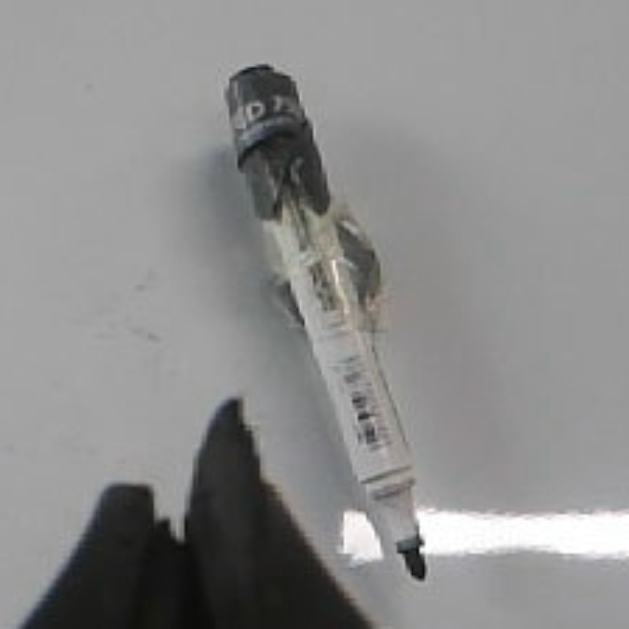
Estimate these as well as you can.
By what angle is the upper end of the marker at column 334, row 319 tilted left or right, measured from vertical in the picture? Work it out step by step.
Ends: upper column 252, row 67; lower column 420, row 578
Result: left by 18 deg
